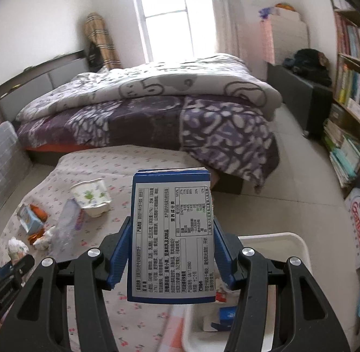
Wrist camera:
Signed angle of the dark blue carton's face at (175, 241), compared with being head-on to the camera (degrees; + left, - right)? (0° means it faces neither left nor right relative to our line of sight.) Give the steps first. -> Normal (right, down, forward): x=-0.01, y=-0.44, z=-0.90
Result: 2
